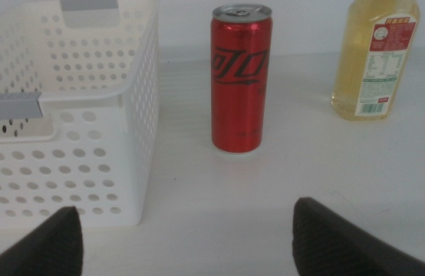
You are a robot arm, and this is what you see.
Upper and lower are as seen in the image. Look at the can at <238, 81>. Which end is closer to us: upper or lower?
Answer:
Upper.
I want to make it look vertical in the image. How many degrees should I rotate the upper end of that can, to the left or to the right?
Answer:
Turn it left by 3°.
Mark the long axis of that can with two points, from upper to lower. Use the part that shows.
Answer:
<243, 4> and <235, 153>
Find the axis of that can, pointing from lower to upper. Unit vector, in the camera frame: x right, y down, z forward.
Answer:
x=-0.01, y=-0.76, z=-0.65
